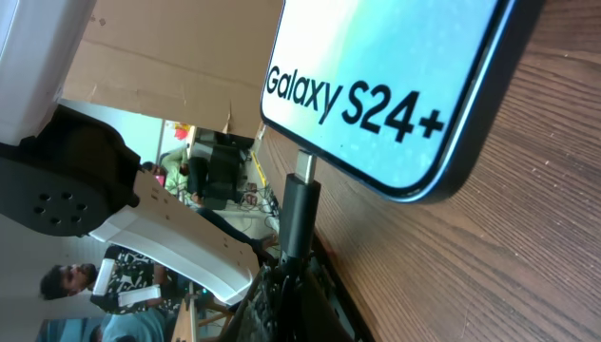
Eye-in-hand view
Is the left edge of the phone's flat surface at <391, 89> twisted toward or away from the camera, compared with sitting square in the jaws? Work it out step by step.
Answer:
Normal (right, down, forward): [-0.82, -0.11, -0.56]
Line between the fingertips: [1.00, 0.01, 0.02]
Result: Away from the camera.
